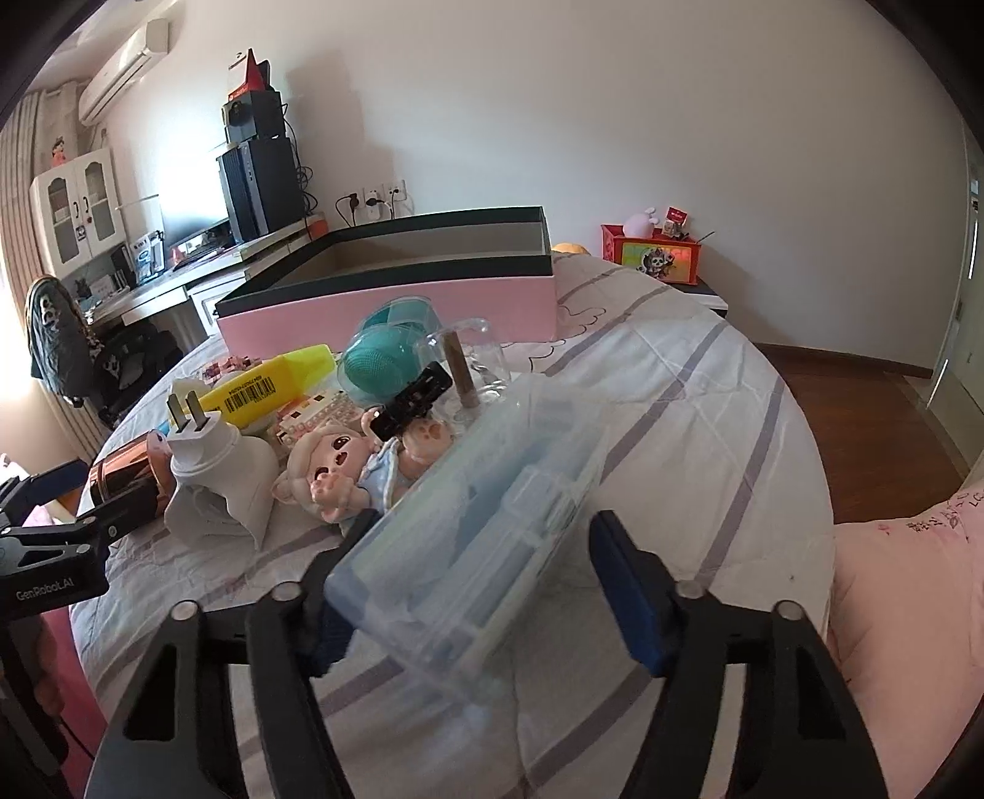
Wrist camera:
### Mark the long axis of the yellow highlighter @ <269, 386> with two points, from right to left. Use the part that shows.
<333, 355> and <207, 420>

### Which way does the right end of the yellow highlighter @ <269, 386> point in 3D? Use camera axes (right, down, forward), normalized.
(0.59, -0.41, 0.69)

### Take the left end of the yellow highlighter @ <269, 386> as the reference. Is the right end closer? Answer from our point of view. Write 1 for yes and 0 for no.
0

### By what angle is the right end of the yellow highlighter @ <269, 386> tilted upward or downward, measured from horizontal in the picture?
27 degrees upward

